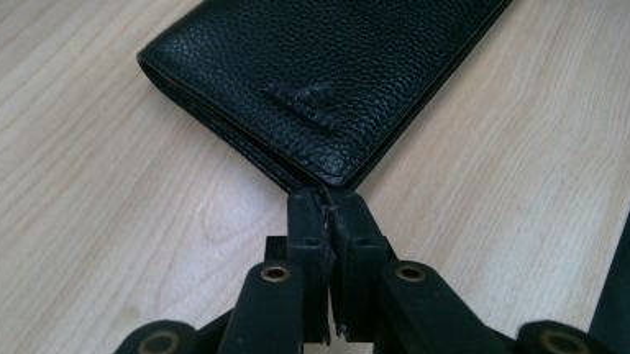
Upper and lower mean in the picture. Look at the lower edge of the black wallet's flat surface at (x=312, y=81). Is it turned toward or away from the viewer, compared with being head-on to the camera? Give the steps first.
Normal (right, down, forward): x=0.11, y=-0.37, z=-0.92
Result: Toward the viewer.
